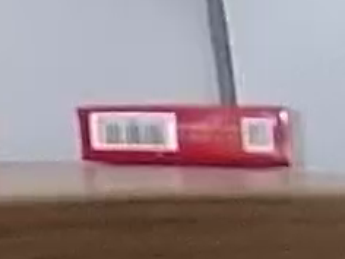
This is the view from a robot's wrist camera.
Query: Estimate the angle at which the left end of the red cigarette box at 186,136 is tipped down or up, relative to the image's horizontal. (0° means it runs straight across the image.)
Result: 2° up
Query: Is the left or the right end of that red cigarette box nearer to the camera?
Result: the right end
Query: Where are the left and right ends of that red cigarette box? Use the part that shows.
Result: 80,134 and 292,141
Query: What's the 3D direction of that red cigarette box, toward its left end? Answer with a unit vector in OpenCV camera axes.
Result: x=-0.96, y=0.04, z=0.26
